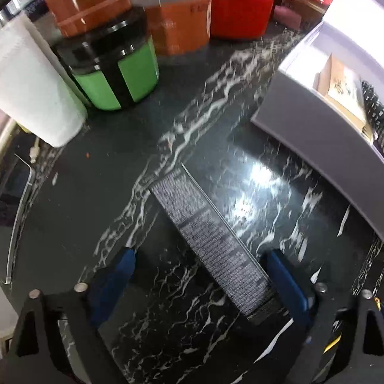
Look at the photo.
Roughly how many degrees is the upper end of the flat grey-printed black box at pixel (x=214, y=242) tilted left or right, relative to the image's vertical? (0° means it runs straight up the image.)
36° left
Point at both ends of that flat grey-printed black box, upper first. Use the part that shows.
(x=166, y=175) and (x=263, y=307)
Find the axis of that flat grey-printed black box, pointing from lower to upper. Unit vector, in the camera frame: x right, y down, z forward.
[-0.57, -0.78, 0.26]
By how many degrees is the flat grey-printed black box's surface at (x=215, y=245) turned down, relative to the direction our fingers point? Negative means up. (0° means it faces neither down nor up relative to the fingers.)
-30
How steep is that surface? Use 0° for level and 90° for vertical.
1°
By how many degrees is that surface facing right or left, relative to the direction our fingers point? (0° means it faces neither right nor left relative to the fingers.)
1° left
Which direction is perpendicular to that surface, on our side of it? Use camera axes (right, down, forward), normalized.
[-0.03, -0.29, -0.96]
